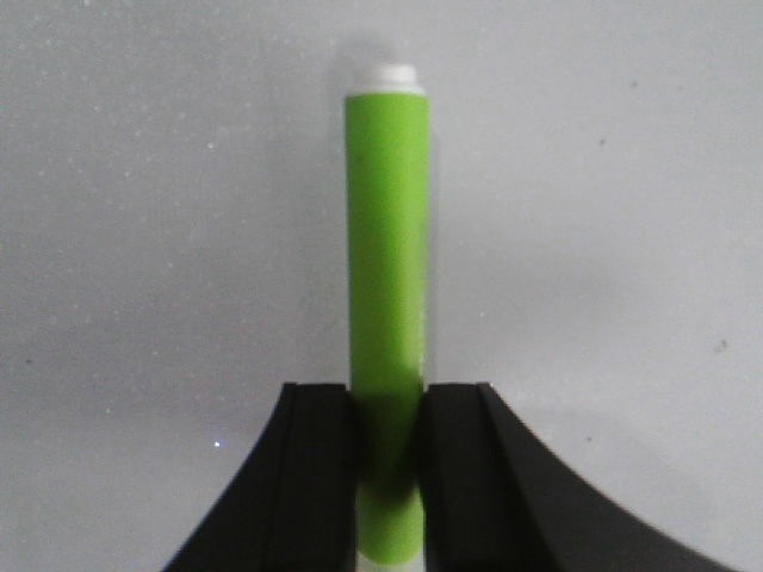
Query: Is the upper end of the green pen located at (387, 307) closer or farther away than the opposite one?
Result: Closer
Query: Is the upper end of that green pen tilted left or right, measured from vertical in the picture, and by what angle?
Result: 0 deg
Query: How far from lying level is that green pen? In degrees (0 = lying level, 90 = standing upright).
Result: 6 deg
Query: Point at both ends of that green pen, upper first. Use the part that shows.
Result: (386, 64) and (389, 564)
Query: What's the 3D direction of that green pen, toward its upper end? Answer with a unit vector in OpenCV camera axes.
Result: (-0.01, -0.95, -0.32)
